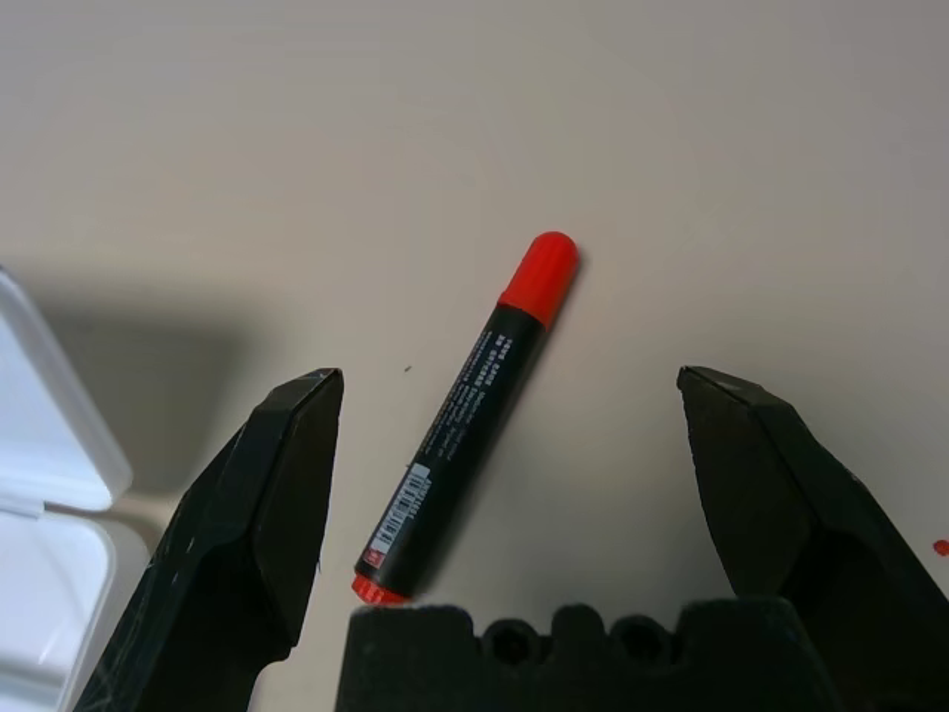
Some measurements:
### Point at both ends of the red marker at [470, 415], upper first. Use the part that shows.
[564, 235] and [371, 604]

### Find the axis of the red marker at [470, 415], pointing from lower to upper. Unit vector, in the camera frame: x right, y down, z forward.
(0.45, -0.85, 0.27)

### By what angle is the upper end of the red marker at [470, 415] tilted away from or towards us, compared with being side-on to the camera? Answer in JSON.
{"direction": "away", "degrees": 12}

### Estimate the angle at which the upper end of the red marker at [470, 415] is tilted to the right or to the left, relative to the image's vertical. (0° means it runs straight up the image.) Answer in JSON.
{"direction": "right", "degrees": 28}

